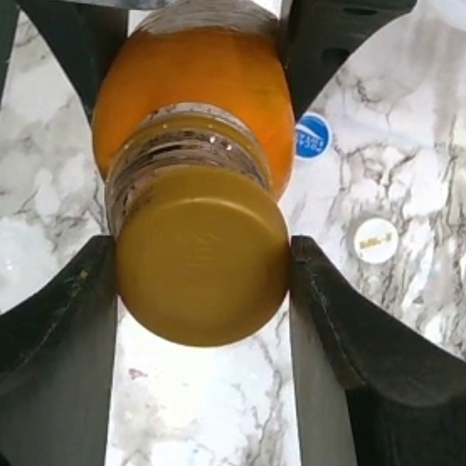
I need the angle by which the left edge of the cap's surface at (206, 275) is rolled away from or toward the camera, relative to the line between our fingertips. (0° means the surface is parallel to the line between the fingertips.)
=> 0 deg
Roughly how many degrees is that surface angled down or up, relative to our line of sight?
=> down by 33 deg
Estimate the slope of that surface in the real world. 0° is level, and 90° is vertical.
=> 19 deg
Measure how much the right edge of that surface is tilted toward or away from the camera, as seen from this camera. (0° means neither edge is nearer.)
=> toward the camera by 2 deg
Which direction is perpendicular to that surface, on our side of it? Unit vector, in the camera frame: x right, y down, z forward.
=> (0.00, 0.50, -0.87)
